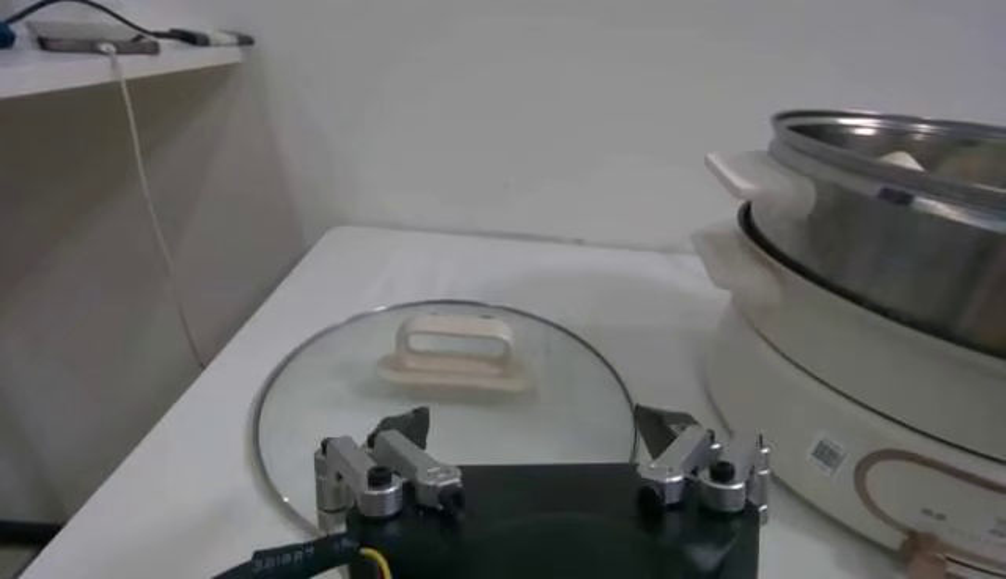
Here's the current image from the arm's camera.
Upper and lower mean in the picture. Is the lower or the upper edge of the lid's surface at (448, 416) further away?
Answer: The upper edge.
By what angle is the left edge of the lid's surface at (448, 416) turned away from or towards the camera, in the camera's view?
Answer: Towards the camera by 1 deg.
